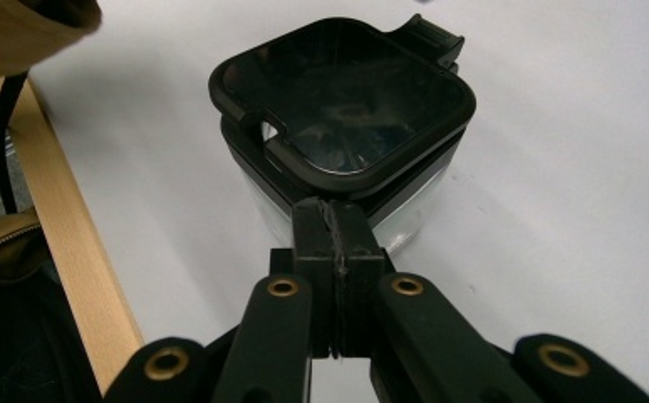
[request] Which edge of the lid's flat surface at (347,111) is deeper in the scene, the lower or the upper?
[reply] The upper edge.
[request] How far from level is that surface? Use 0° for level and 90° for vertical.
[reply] 1°.
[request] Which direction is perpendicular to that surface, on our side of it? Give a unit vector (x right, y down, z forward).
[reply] [-0.02, -0.49, -0.87]
